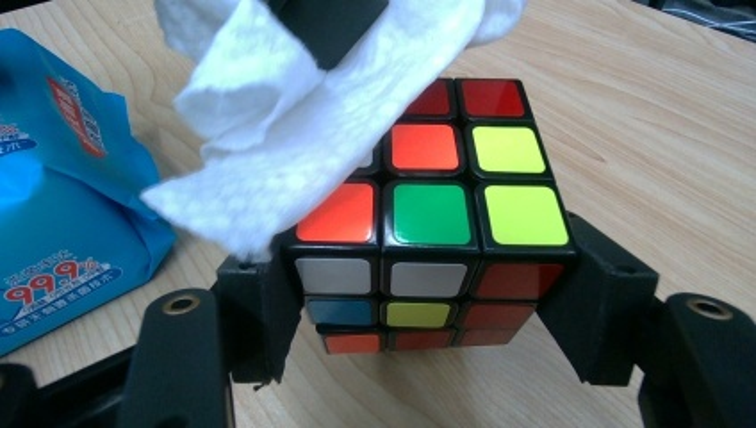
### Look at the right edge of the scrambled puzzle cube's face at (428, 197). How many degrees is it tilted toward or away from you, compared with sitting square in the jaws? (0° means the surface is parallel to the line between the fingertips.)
Toward by 1 deg

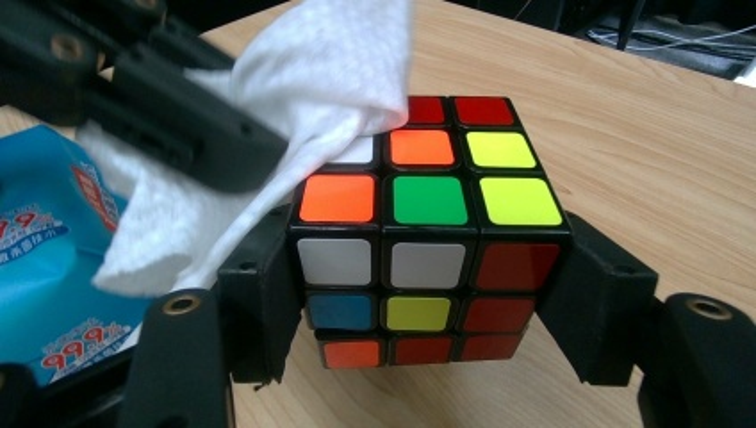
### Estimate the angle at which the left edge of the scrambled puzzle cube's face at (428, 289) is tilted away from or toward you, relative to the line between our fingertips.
Toward by 1 deg

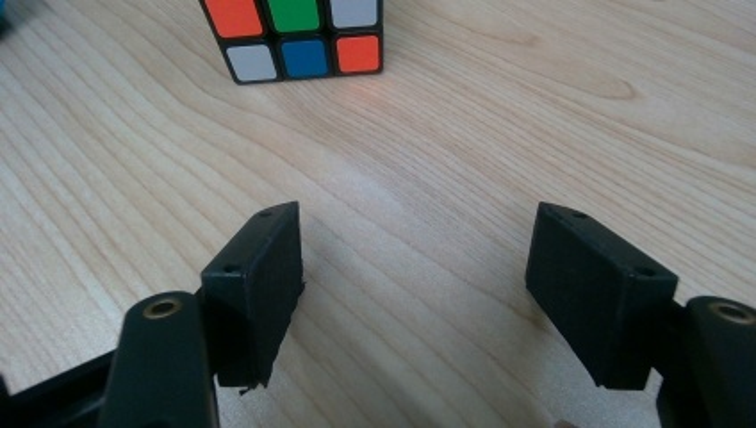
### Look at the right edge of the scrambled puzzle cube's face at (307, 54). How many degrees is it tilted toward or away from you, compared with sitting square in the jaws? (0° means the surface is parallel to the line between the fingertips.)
Away by 5 deg

